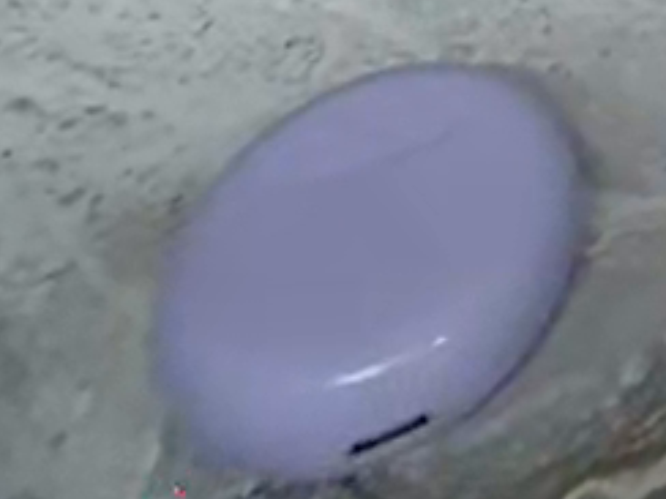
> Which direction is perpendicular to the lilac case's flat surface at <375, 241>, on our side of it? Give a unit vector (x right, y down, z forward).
[-0.17, -0.54, -0.82]
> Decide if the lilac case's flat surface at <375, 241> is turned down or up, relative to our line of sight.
Up
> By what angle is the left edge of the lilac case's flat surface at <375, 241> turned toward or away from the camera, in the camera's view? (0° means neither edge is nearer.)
Away by 11°
